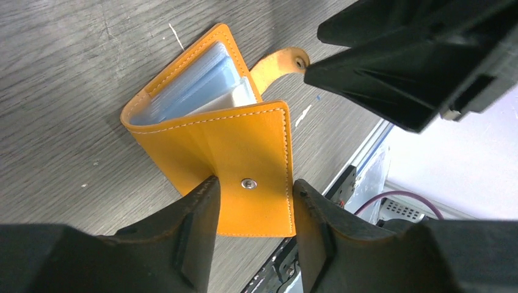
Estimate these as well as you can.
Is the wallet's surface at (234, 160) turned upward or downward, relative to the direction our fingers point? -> up
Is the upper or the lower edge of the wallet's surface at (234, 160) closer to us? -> upper
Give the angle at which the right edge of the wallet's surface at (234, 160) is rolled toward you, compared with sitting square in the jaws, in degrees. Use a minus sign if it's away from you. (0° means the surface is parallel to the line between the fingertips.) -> 3
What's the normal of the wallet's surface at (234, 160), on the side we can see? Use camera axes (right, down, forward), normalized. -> [-0.05, 0.64, -0.77]
